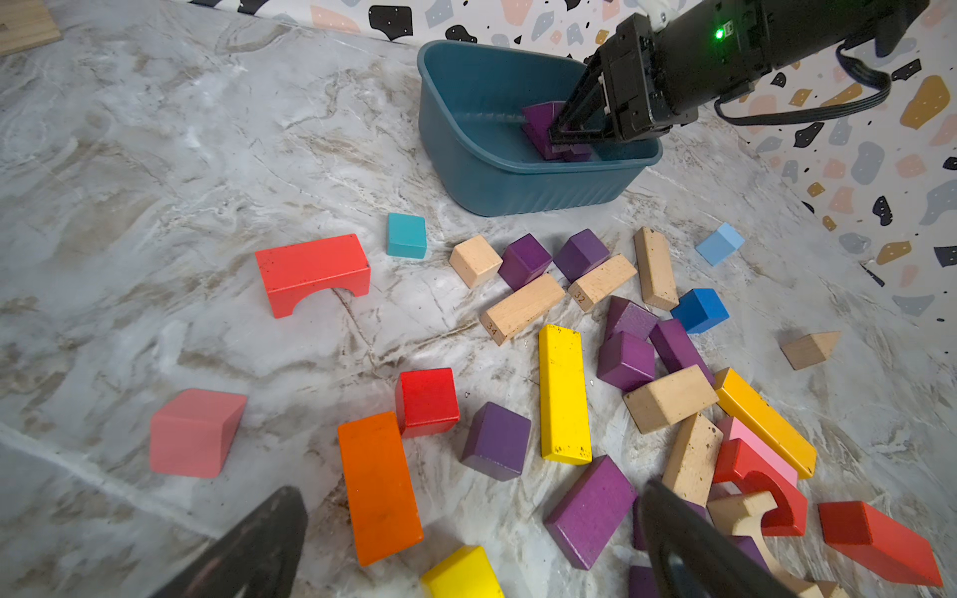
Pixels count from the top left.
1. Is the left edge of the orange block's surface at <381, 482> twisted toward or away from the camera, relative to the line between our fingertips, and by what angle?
toward by 16 deg
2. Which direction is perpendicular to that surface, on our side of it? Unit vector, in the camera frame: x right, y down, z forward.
x=0.28, y=-0.55, z=-0.79
